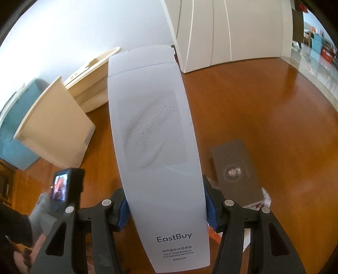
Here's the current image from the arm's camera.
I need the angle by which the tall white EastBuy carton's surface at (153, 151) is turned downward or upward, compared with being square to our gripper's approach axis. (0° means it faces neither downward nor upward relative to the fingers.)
up by 16°
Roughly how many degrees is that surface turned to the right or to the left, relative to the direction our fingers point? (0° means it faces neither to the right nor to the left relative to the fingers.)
right by 4°
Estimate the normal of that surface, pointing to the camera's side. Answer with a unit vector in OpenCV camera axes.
[0.07, -0.07, -0.99]
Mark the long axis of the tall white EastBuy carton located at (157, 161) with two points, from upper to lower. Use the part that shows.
(140, 47) and (183, 273)
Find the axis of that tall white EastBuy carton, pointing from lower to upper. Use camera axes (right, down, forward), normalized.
[-0.18, -0.98, 0.05]
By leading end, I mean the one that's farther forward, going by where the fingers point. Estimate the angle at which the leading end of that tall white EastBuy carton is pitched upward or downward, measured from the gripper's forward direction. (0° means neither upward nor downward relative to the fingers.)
up by 75°
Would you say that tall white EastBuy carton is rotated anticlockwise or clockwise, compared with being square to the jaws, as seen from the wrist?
anticlockwise
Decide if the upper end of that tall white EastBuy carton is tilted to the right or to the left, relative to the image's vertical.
left
